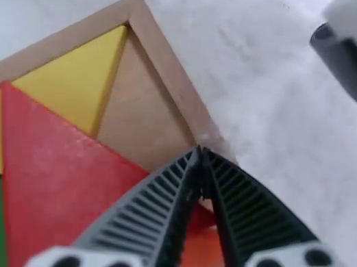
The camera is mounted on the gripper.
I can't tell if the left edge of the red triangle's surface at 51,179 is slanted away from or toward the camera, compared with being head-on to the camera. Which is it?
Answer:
Away.
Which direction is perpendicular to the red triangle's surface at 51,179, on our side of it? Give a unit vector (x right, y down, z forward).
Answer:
[-0.08, -0.02, -1.00]
